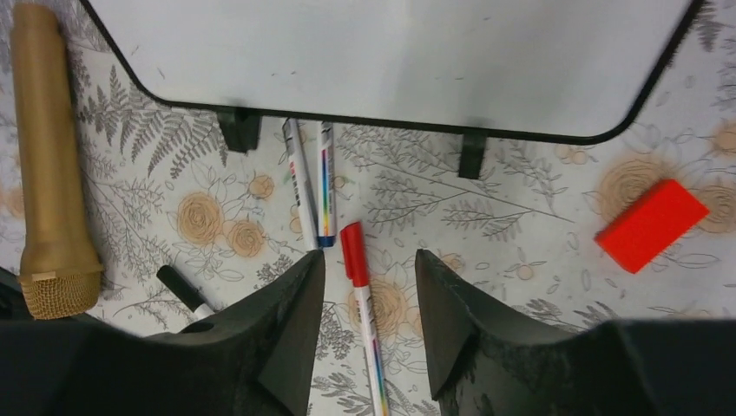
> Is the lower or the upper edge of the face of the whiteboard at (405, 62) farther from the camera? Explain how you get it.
Normal (right, down, forward): x=-0.24, y=0.77, z=-0.59
Result: The lower edge
